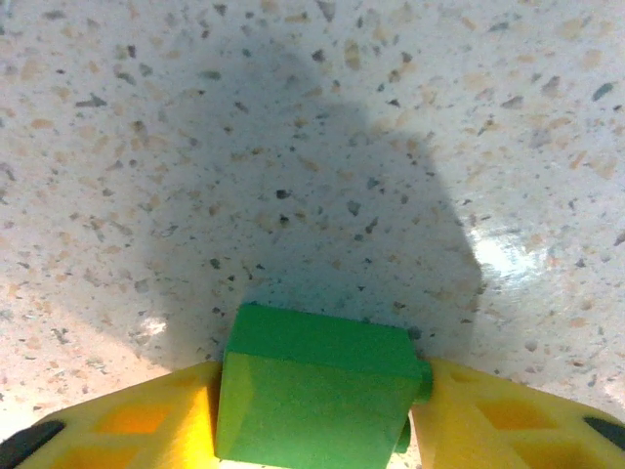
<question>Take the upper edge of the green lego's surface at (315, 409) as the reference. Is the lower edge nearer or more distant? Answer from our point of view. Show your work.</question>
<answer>Normal (right, down, forward): (0.01, 0.38, -0.92)
Result: More distant.</answer>
